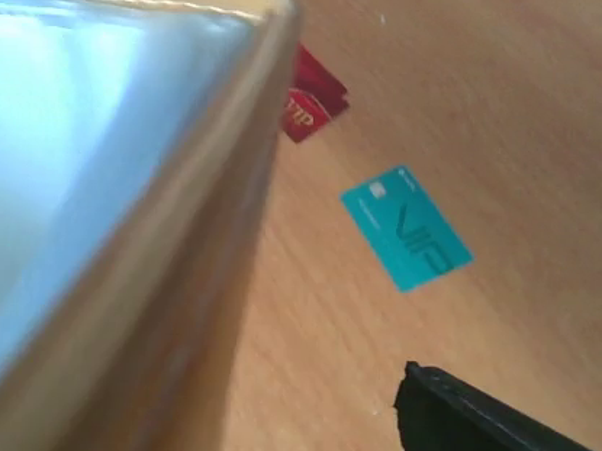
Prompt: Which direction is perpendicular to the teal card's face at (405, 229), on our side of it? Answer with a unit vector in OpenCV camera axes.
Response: (-0.07, -0.39, -0.92)

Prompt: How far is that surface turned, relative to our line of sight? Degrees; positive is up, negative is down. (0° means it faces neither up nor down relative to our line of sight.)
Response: 22

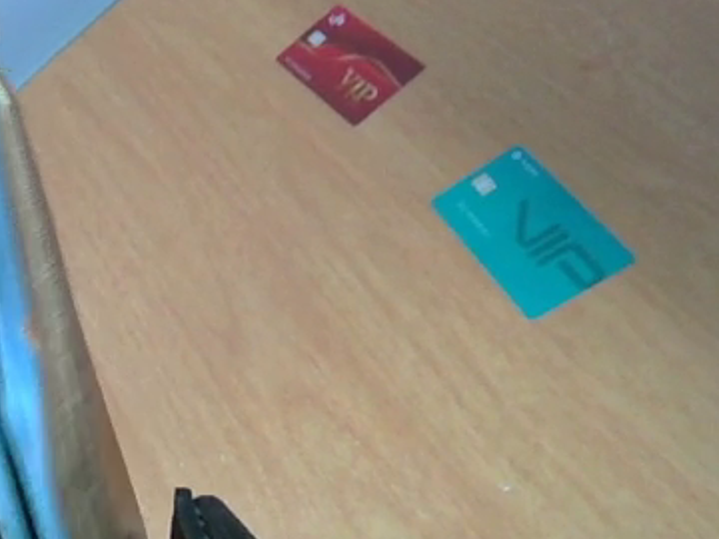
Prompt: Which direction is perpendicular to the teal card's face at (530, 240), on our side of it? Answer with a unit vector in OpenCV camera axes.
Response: (-0.25, -0.40, -0.88)

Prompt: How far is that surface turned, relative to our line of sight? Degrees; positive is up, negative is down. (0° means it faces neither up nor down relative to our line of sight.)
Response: 26

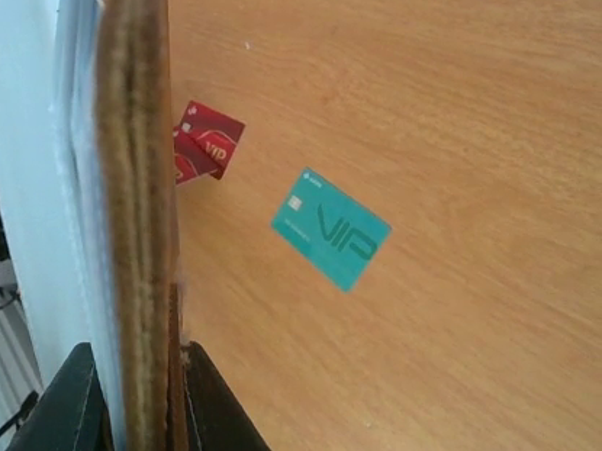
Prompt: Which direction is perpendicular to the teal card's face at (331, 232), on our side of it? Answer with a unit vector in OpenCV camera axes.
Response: (-0.59, -0.17, -0.79)

